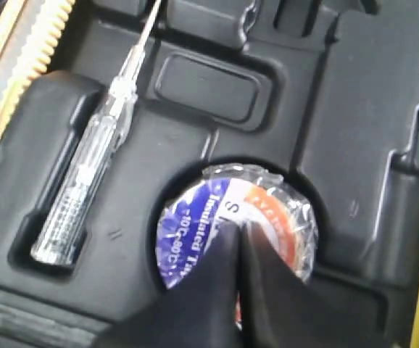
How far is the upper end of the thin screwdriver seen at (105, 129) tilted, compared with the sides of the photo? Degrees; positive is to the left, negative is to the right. -24
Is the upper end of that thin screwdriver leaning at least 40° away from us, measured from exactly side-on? No.
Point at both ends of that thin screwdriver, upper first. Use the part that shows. (161, 0) and (46, 264)
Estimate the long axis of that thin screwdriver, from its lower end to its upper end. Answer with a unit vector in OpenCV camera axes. (0.31, -0.93, 0.22)
